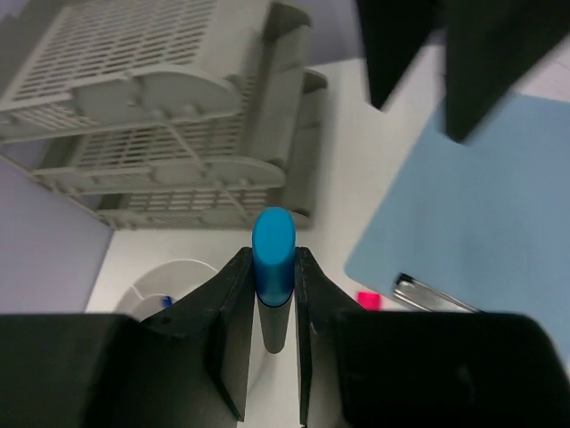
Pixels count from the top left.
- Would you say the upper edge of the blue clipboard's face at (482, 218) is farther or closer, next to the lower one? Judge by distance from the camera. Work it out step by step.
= Normal (right, down, forward): [-0.31, -0.47, -0.83]
Result: farther
